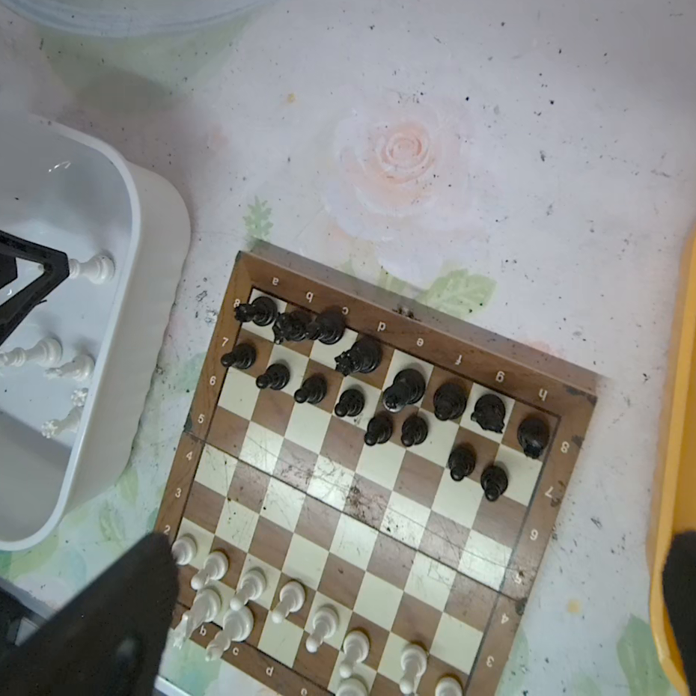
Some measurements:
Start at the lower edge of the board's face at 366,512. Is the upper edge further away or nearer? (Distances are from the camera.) Nearer
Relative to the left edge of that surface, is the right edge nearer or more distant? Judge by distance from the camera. Nearer
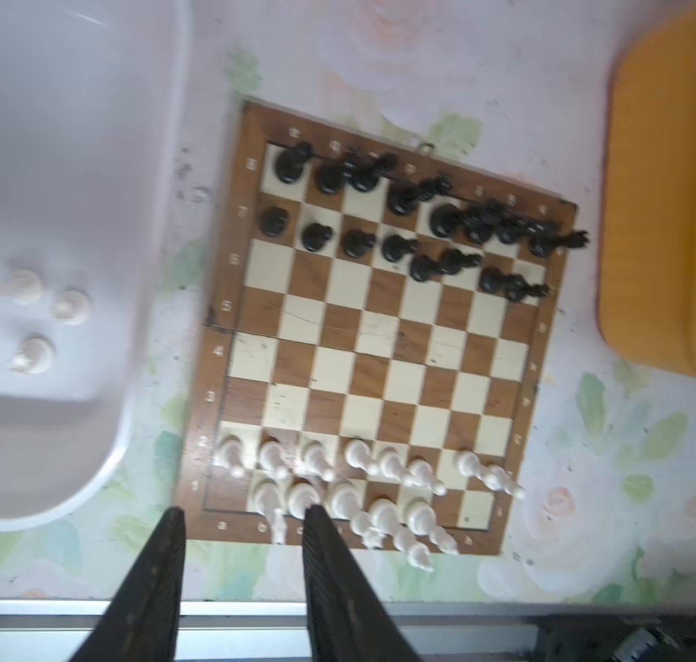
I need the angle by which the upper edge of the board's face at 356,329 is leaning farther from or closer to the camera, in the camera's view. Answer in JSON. {"direction": "closer", "degrees": 8}
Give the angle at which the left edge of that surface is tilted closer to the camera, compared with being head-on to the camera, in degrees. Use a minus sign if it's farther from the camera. 28
